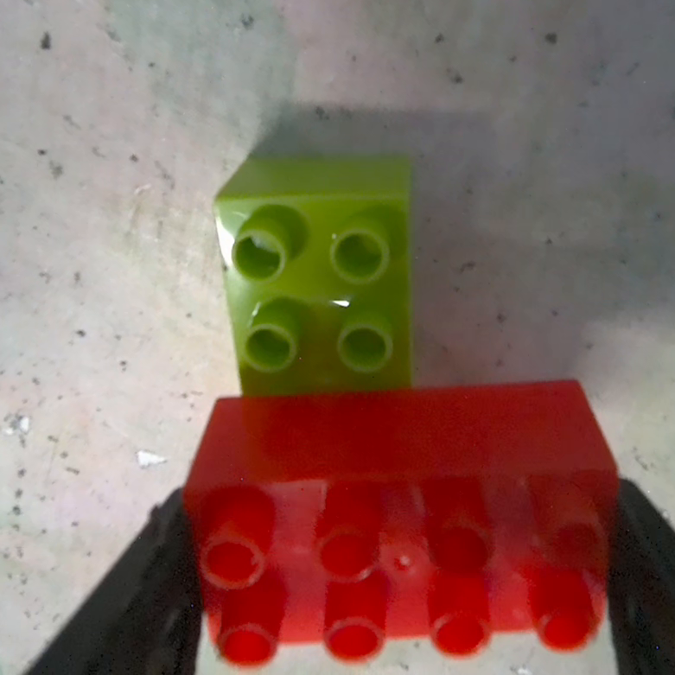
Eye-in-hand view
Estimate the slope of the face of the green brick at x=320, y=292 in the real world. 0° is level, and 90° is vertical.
8 degrees
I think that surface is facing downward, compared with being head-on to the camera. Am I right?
Yes
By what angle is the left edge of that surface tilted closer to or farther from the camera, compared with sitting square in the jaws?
4 degrees closer to the camera
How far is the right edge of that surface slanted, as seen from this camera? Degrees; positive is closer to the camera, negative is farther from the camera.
3
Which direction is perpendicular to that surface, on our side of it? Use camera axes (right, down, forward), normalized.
x=-0.02, y=0.50, z=-0.87
